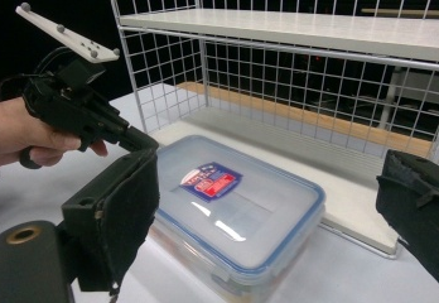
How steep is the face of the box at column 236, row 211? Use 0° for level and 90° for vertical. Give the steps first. Normal (right, down, forward): (-0.06, -0.83, -0.55)
Up: (-0.06, -0.84, -0.54)
Result: 1 degree.
